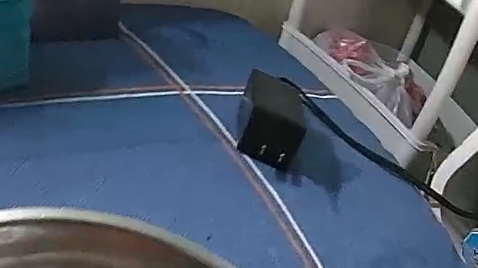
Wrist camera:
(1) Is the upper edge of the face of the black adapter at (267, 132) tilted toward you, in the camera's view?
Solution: yes
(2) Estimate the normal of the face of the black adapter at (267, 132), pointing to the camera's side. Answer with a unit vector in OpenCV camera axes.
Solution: (0.00, 0.47, -0.88)
